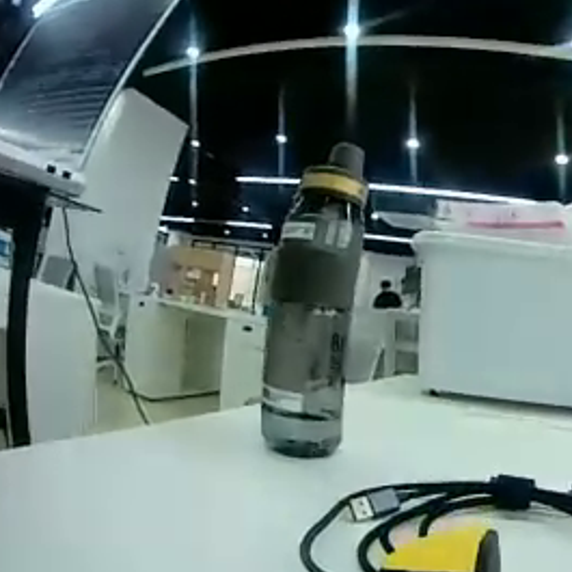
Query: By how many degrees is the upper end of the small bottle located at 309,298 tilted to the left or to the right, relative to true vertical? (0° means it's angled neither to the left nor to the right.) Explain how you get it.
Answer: Ends: upper 342,143; lower 299,456
Axis, lower to upper (right, down, forward): (0.16, -0.99, 0.07)
Up: (0.17, -0.98, 0.05)
Result: 1° to the left
